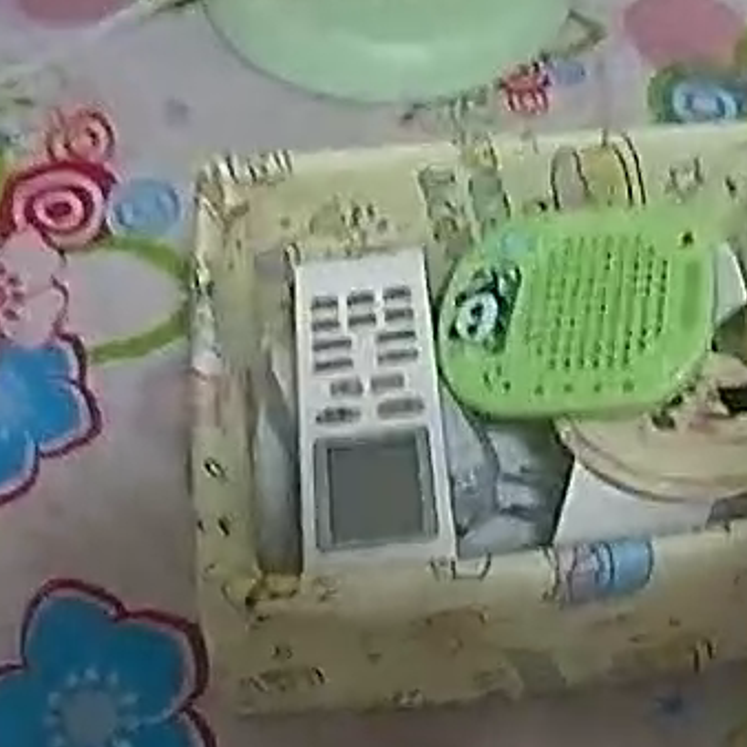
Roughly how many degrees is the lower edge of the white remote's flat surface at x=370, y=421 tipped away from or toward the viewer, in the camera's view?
toward the viewer by 33°
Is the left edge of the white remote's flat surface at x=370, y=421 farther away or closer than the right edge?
farther away
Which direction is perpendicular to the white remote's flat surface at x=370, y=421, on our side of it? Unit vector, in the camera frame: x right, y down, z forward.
[-0.15, -0.57, -0.81]
